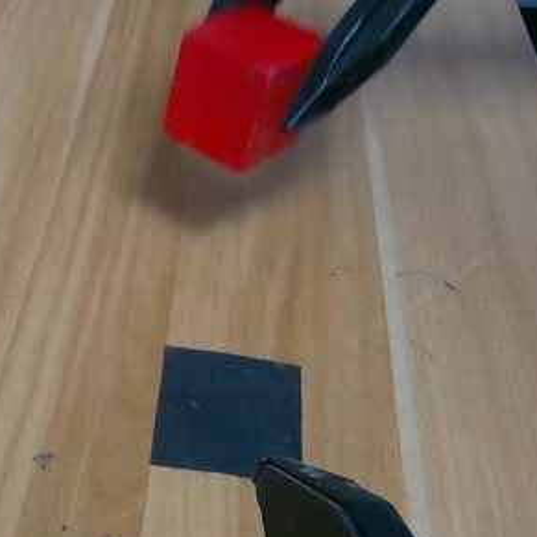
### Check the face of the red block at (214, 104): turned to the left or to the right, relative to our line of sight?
To the left

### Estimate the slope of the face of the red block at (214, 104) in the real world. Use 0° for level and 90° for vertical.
84 degrees

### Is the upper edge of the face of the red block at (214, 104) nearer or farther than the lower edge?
Nearer

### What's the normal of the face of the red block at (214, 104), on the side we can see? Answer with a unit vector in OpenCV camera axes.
(-0.59, 0.31, -0.74)

